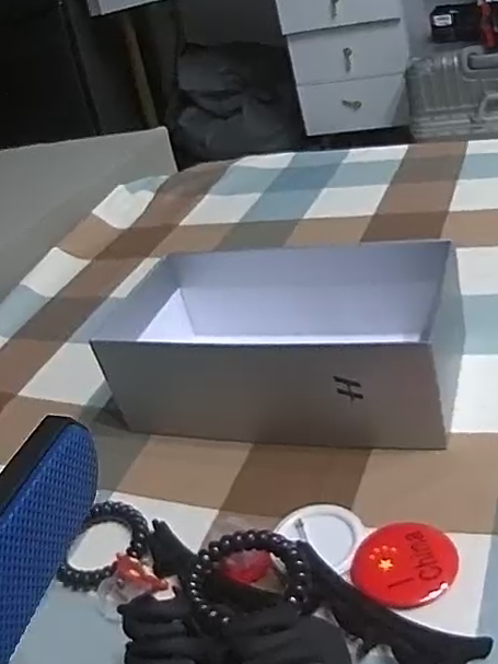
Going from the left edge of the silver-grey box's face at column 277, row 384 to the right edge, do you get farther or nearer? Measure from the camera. Nearer
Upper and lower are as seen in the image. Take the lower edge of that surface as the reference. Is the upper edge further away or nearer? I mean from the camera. Nearer
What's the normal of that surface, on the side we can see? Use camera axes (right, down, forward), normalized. (-0.35, 0.57, -0.74)
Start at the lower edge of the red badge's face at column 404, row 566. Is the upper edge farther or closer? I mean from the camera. Farther
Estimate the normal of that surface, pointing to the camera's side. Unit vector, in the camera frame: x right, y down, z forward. (-0.19, -0.80, -0.57)
